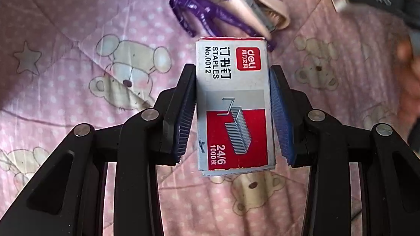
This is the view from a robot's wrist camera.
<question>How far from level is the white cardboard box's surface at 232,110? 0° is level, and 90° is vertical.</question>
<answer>11°</answer>
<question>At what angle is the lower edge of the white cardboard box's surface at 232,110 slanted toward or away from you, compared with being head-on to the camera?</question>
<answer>2° toward me</answer>
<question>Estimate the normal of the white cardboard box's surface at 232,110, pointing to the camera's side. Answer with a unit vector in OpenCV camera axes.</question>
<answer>(0.06, -0.01, -1.00)</answer>
